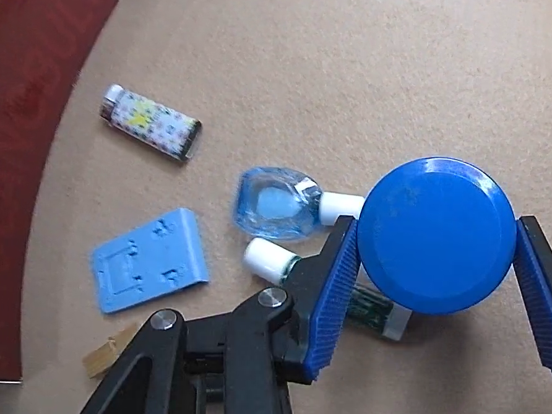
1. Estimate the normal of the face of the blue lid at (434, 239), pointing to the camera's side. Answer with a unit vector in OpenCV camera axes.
(-0.43, -0.05, -0.90)
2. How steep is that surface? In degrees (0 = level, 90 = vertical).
11 degrees
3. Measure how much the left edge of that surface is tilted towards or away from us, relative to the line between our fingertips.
2 degrees away
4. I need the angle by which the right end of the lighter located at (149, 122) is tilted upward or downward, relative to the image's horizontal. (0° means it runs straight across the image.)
27 degrees down
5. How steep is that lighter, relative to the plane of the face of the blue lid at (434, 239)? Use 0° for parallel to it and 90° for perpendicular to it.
0 degrees
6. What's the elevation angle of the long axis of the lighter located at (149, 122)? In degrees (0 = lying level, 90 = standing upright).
0 degrees
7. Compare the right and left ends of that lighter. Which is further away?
left
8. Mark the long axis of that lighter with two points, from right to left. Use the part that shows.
(196, 145) and (103, 98)
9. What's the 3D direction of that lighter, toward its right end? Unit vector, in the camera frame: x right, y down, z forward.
(0.84, 0.34, -0.41)
